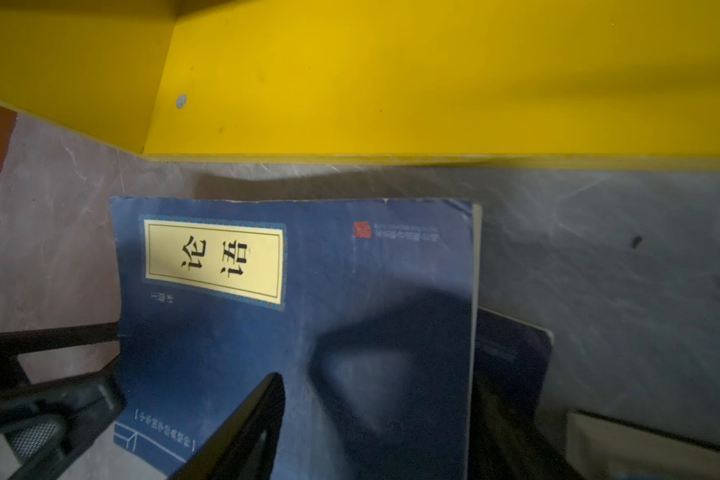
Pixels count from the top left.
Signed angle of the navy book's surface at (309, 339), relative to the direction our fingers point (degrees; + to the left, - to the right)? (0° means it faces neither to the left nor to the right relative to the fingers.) 28
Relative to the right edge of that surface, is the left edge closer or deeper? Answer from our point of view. Deeper.
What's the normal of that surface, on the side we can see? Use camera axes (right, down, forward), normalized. [-0.46, -0.02, -0.89]
